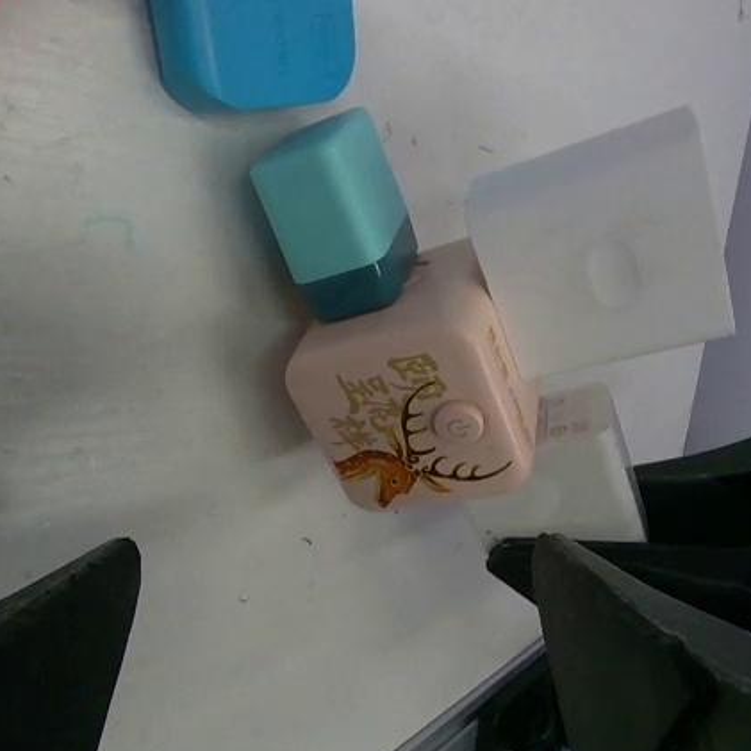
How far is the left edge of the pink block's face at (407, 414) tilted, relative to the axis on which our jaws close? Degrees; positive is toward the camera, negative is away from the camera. -12
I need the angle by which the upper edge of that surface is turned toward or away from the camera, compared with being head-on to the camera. 32° toward
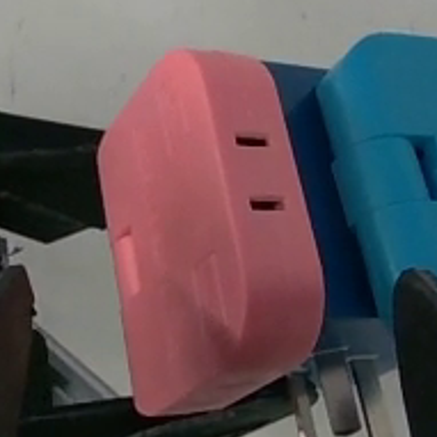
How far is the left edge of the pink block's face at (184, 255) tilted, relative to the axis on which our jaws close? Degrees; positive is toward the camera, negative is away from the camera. -55
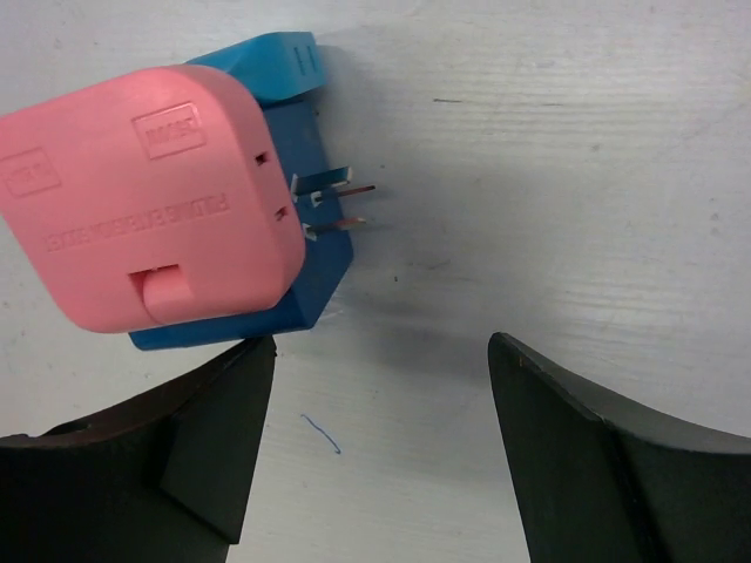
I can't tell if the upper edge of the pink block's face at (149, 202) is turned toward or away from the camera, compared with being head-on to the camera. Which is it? Toward
